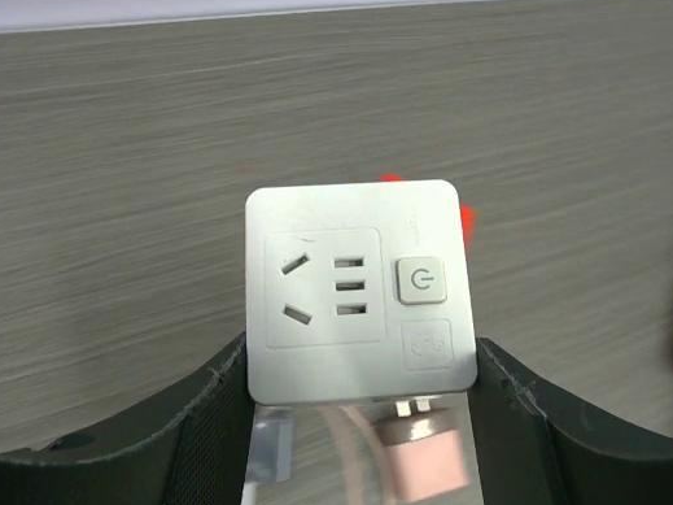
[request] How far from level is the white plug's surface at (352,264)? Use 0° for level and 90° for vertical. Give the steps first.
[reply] Normal (right, down, forward): [-0.03, -0.31, -0.95]
Up: [0.20, -0.36, -0.91]
Result: 14 deg
